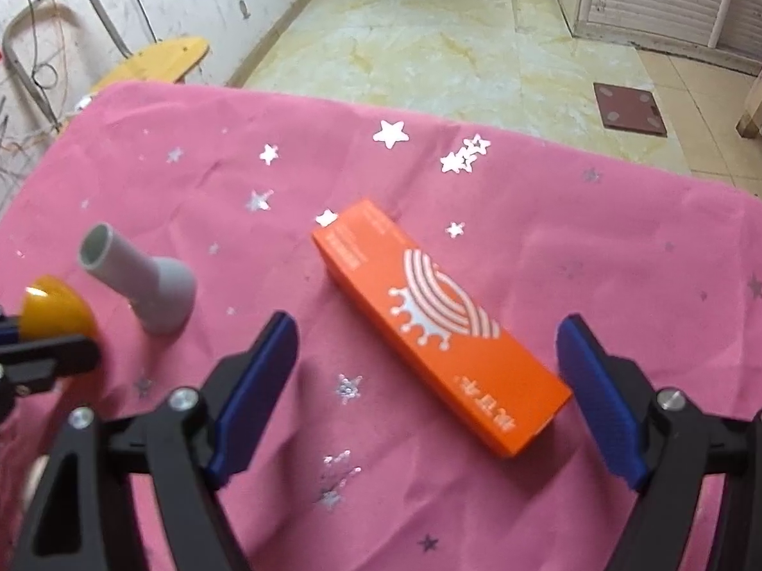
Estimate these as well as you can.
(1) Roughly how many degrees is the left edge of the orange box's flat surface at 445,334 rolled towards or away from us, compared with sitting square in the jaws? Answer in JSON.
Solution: {"direction": "away", "degrees": 4}
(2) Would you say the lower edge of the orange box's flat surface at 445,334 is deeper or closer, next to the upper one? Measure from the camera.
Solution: closer
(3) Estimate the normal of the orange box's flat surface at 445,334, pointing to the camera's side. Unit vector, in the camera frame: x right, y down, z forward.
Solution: (-0.16, -0.42, -0.89)
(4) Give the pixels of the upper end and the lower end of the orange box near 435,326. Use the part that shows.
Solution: 336,213 and 538,434
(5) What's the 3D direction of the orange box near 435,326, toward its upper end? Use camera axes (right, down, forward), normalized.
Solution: (-0.58, -0.69, 0.43)
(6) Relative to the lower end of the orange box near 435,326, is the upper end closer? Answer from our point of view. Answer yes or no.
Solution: no
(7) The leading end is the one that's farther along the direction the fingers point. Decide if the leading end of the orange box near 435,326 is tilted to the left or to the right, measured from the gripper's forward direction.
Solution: left
